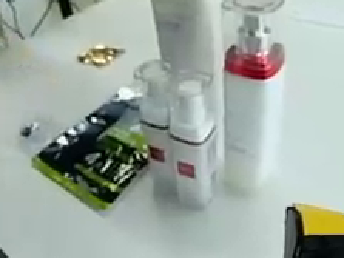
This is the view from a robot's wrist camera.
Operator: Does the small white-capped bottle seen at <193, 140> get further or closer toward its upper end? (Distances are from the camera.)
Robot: closer
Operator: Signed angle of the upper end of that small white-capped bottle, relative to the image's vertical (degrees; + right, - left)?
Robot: -4
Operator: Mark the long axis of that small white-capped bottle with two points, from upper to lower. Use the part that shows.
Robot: <187, 71> and <196, 208>
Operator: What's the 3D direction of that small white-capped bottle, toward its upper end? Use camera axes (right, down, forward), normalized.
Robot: (-0.10, -0.82, -0.56)
